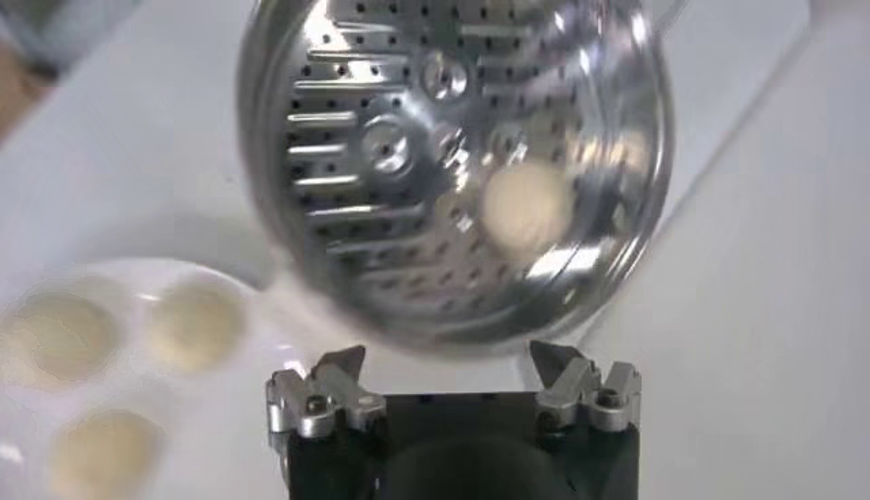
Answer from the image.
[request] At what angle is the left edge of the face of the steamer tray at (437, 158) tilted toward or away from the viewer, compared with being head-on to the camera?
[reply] toward the viewer by 15 degrees
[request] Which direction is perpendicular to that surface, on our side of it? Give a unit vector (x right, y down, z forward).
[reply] (0.25, 0.05, -0.97)
